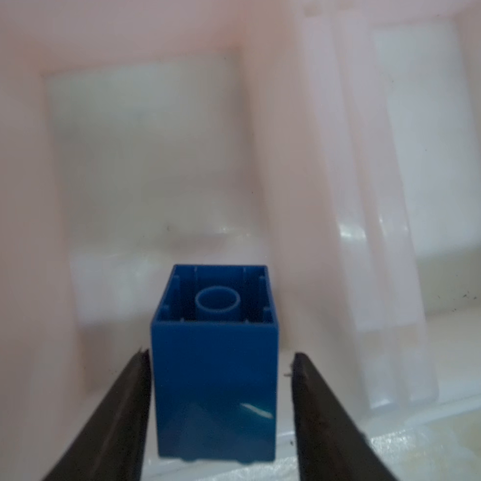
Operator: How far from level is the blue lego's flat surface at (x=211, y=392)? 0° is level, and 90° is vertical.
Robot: 13 degrees
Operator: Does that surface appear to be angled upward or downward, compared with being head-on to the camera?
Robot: downward
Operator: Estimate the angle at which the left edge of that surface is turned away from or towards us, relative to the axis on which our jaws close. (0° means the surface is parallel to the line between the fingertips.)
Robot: 1 degree away from us
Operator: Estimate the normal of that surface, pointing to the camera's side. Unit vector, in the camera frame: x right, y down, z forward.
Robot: x=0.05, y=0.31, z=-0.95
